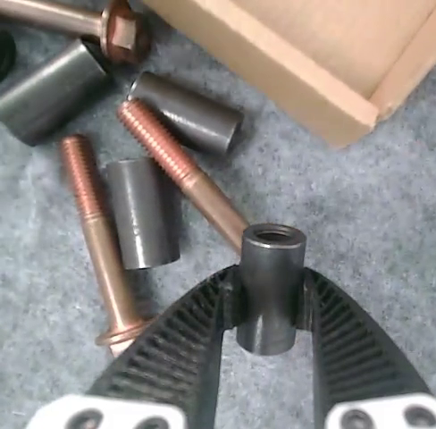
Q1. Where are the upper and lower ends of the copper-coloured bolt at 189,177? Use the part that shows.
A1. 122,103 and 249,244

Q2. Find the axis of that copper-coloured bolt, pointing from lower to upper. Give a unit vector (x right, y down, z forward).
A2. (-0.66, -0.75, -0.03)

